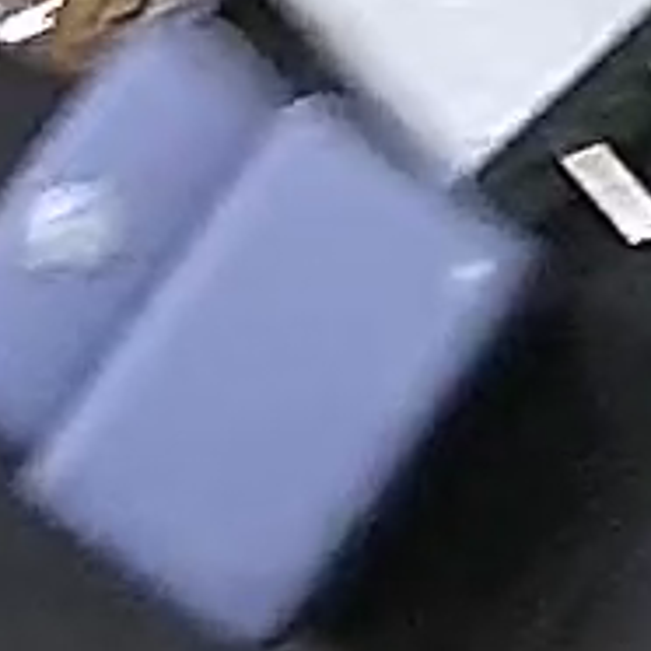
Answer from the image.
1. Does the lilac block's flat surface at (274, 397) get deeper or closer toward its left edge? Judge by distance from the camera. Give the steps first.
Normal (right, down, forward): x=-0.18, y=-0.04, z=-0.98
Result: deeper
